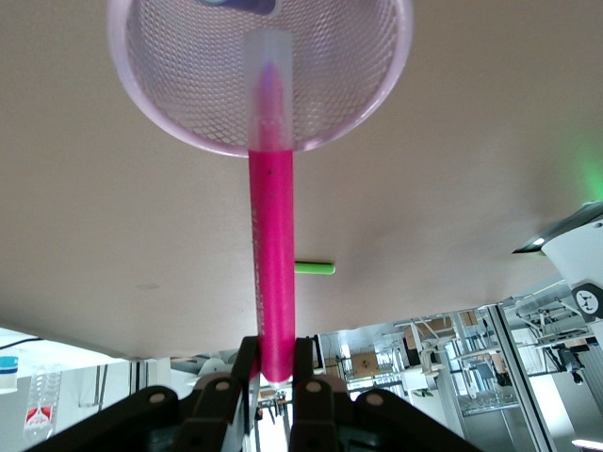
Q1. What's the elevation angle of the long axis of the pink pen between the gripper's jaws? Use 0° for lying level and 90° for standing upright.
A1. 44°

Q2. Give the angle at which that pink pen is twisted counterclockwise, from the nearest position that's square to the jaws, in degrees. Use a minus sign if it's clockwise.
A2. 0

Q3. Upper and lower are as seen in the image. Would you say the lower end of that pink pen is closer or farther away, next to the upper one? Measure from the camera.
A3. farther away

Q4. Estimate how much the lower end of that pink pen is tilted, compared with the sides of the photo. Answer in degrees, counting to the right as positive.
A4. 2

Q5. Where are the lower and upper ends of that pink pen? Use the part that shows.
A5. (279, 385) and (265, 29)

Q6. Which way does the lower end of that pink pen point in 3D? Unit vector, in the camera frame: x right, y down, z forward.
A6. [0.01, 0.94, 0.34]

